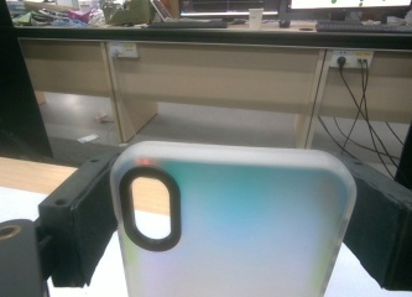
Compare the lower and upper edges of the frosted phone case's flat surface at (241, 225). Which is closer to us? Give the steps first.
Normal (right, down, forward): x=-0.04, y=0.37, z=-0.93
Result: upper

